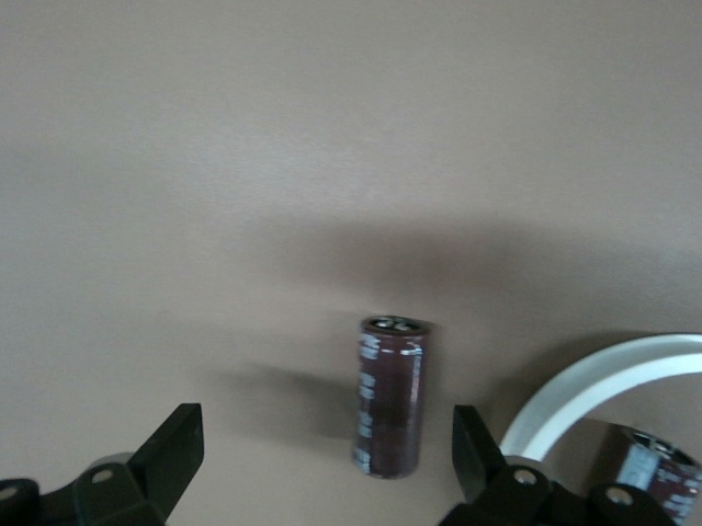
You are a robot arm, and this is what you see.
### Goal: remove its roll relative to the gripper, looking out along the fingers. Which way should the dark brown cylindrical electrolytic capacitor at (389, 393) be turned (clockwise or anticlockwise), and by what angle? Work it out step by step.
Ends: lower (385, 478); upper (394, 316)
Axis, upper to lower (right, down, forward): [-0.04, 1.00, 0.09]
Fingers: [0.01, -0.08, 1.00]
Result: turn it 3 degrees anticlockwise

